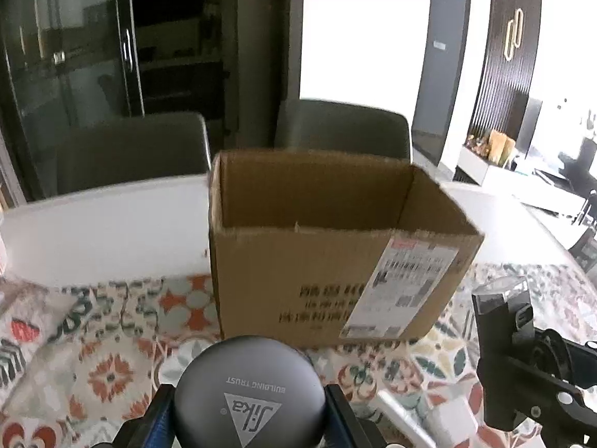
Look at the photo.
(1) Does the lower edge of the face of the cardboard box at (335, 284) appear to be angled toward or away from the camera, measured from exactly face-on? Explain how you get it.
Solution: Normal (right, down, forward): x=0.15, y=0.59, z=-0.80
Result: away from the camera
